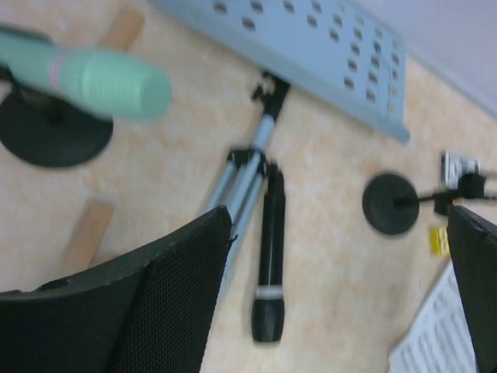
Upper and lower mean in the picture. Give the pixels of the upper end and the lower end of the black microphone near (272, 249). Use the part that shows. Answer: (276, 164) and (267, 342)
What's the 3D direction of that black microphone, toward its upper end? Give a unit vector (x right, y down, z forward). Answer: x=0.06, y=-0.97, z=0.24
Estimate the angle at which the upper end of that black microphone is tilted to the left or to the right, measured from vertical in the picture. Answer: Right by 3°.
